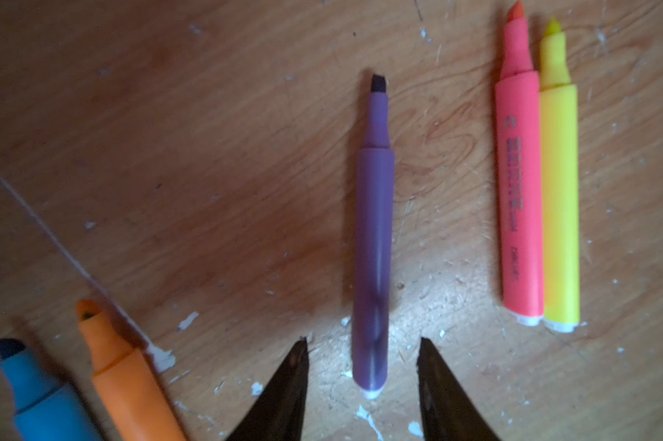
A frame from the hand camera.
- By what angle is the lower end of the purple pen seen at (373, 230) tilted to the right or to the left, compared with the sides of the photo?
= To the left by 2°.
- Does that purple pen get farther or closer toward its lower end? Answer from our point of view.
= Farther.
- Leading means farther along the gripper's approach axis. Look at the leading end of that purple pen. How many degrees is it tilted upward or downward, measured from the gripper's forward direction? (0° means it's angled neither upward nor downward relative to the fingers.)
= Upward by 69°.
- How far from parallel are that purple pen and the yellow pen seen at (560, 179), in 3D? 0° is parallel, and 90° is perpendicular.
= 9°.
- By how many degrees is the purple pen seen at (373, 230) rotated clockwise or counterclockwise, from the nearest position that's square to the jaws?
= Clockwise by 2°.
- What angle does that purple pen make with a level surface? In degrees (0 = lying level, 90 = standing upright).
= 2°.
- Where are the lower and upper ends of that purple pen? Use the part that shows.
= (367, 399) and (378, 75)
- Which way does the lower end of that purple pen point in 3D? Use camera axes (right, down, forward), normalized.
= [-0.01, 0.99, 0.14]
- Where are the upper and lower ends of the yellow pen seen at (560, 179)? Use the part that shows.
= (555, 16) and (564, 332)
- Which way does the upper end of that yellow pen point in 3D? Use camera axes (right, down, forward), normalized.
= [-0.14, -0.98, -0.14]
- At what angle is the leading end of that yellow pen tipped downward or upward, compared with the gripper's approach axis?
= Upward by 70°.
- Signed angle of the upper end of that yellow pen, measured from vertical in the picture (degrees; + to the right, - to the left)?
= -2
